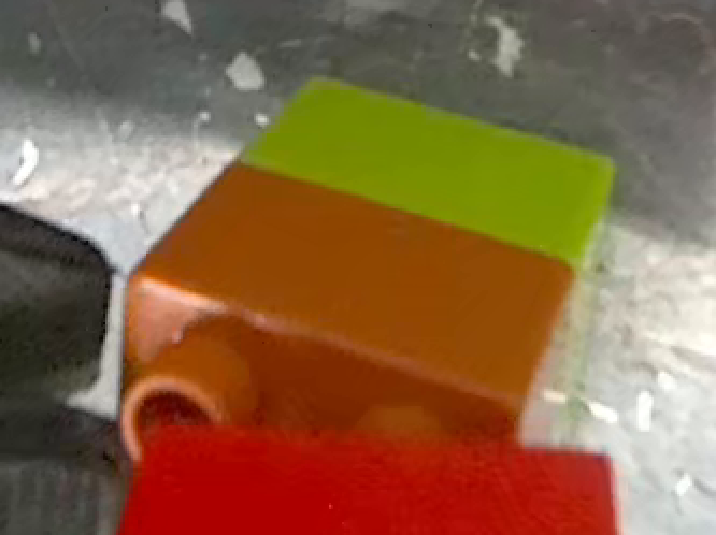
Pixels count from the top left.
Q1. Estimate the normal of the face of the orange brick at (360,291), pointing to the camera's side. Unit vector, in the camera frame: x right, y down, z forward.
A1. x=0.10, y=-0.78, z=-0.62

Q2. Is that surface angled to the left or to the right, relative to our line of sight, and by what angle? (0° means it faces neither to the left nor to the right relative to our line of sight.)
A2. Right by 9°

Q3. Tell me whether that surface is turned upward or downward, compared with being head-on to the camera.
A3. Up

